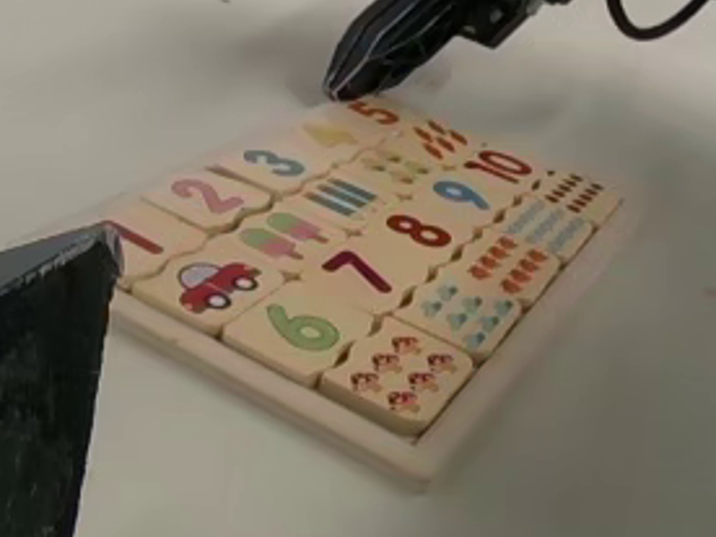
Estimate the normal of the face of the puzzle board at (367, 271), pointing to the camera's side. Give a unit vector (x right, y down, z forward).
x=0.21, y=-0.84, z=-0.50
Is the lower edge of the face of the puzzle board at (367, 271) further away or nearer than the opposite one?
nearer
